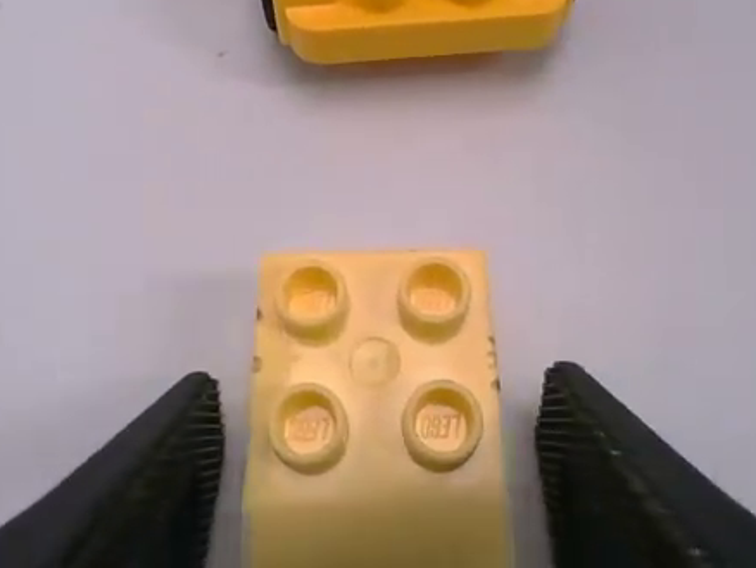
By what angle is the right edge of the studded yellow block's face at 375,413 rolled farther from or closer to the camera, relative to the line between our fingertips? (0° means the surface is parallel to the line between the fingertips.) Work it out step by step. Normal (right, down, forward): x=-0.04, y=-0.36, z=-0.93
Line between the fingertips: x=1.00, y=-0.01, z=-0.01
Result: Closer by 2 degrees
